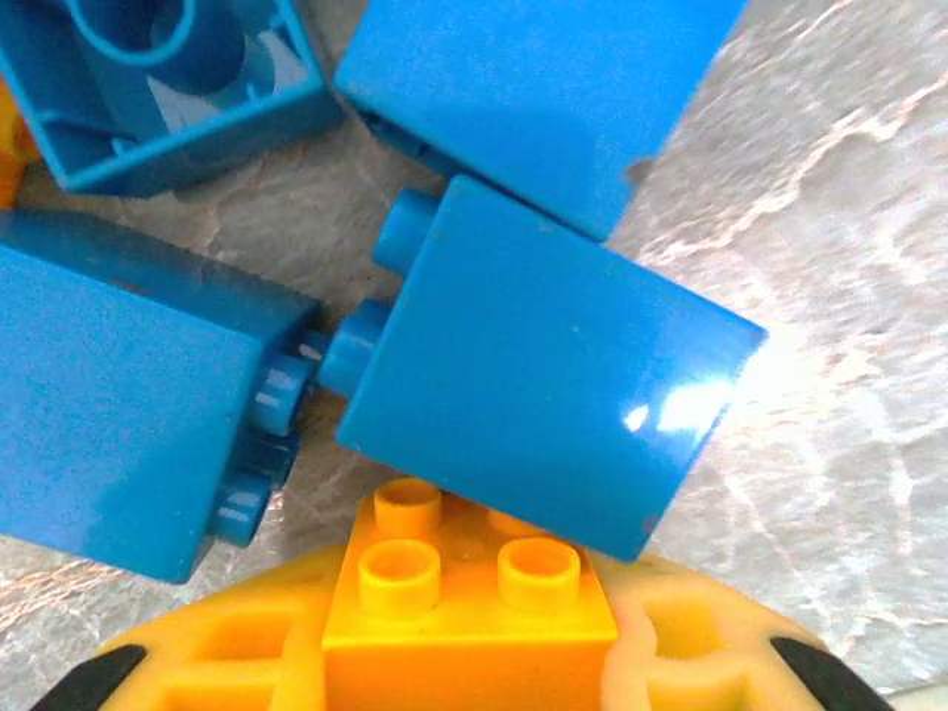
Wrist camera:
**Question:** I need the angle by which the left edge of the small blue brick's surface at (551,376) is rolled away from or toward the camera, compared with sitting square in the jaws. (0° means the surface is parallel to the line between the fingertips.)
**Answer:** 5 degrees toward

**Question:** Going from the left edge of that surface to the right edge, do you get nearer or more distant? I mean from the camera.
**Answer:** more distant

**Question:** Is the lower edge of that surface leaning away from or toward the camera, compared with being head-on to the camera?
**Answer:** away

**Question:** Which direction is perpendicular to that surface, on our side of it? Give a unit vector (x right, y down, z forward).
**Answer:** (0.07, 0.21, -0.98)

